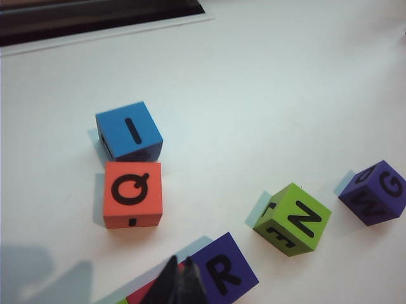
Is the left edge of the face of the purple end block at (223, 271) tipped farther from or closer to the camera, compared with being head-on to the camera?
closer to the camera
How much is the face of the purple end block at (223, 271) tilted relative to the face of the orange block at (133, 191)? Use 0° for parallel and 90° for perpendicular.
0°
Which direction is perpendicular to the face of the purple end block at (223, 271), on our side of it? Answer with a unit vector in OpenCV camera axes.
x=0.23, y=-0.43, z=-0.87
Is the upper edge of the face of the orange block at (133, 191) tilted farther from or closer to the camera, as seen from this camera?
farther from the camera
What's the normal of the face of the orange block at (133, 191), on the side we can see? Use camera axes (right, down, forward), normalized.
x=0.24, y=-0.43, z=-0.87
